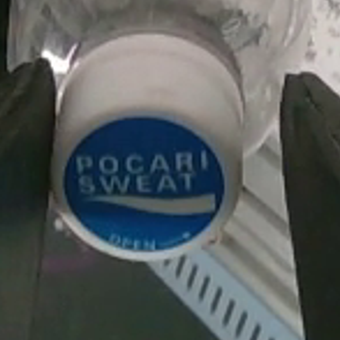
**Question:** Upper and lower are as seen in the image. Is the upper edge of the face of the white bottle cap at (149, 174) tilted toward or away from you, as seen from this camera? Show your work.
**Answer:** Normal (right, down, forward): x=-0.04, y=0.45, z=-0.89
Result: toward me

